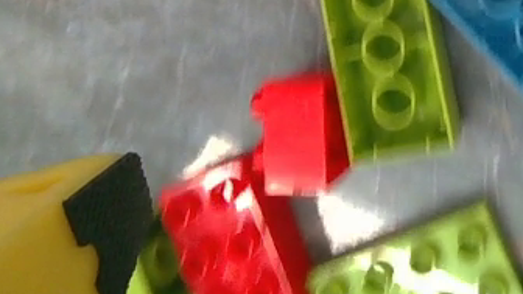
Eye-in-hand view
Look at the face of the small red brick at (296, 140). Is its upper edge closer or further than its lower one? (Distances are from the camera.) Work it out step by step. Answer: Normal (right, down, forward): (-0.42, 0.20, -0.88)
Result: Closer.
